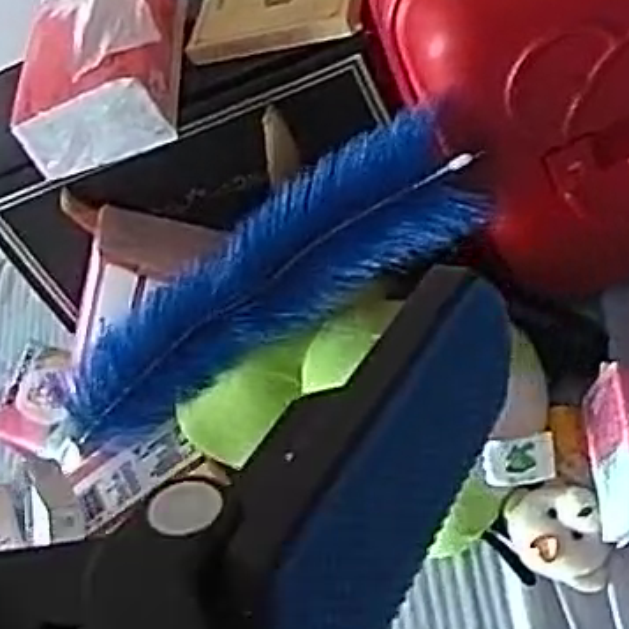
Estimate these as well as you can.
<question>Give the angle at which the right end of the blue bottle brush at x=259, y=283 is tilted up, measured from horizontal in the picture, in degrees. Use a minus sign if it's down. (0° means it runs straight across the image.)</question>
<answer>36</answer>
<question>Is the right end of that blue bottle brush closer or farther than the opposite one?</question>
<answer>closer</answer>
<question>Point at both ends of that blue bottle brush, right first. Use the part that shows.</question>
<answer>x=464, y=139 and x=62, y=429</answer>
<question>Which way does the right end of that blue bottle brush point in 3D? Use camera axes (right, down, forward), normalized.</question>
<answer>x=0.71, y=-0.48, z=-0.51</answer>
